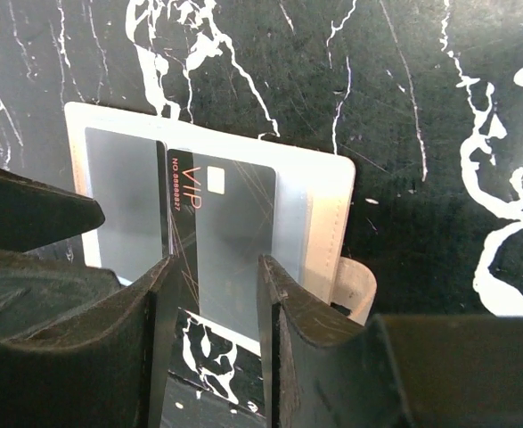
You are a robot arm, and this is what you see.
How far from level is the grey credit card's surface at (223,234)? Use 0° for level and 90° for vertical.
2°
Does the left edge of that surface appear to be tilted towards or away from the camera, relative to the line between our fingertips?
away from the camera
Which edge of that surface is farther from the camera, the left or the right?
the left edge
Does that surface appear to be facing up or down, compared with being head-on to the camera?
down
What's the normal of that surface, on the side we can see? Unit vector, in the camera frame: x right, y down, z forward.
(-0.47, 0.33, -0.82)
